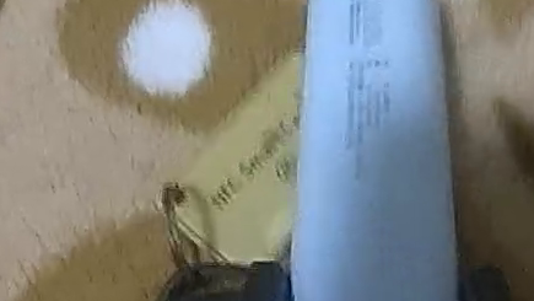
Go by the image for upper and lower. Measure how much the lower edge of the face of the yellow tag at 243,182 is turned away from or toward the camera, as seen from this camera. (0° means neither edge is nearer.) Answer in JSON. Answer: {"direction": "toward", "degrees": 23}
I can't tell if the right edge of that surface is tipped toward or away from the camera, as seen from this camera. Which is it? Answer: toward
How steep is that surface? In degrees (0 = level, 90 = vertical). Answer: 2 deg
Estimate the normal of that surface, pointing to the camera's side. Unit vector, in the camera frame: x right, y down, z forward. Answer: x=-0.33, y=-0.39, z=-0.86
